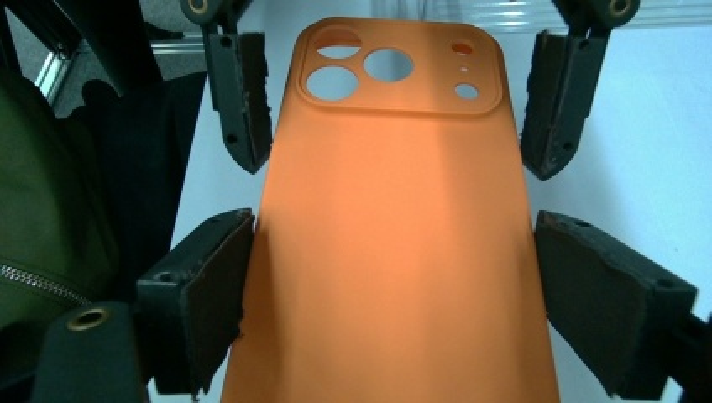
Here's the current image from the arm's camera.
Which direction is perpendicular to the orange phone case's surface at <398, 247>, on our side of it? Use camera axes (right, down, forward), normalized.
x=0.01, y=-0.43, z=-0.90
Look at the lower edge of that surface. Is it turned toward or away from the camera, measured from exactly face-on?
toward
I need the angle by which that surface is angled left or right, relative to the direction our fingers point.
0 degrees
